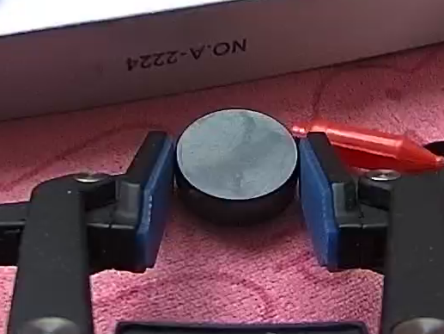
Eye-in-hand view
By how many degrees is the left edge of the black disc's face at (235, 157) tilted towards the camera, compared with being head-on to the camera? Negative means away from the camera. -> 2
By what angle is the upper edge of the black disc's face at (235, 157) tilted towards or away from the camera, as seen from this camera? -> Away from the camera by 37 degrees
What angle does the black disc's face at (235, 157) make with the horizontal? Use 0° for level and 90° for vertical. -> 5 degrees
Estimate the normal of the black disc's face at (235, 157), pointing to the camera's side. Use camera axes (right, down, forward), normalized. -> (0.02, -0.59, -0.81)
